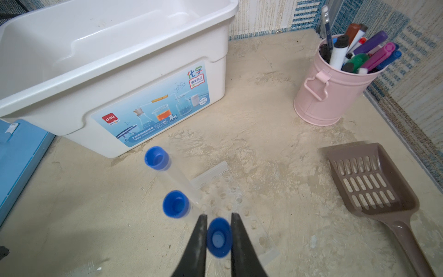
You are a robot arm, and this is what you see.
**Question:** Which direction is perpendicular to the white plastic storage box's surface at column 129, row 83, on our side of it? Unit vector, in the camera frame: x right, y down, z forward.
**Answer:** [0.54, 0.76, -0.37]

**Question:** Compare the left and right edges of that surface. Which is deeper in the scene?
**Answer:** the right edge

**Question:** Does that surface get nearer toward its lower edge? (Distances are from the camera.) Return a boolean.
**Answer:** false

